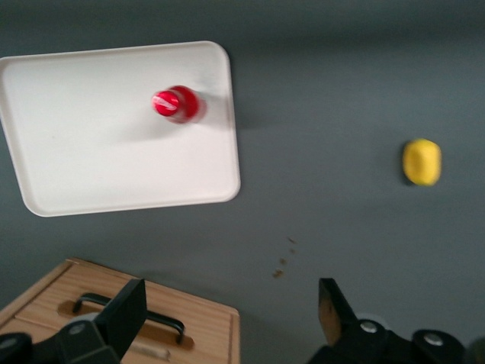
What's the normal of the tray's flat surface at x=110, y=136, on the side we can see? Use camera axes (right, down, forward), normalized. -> (0.03, 0.23, -0.97)
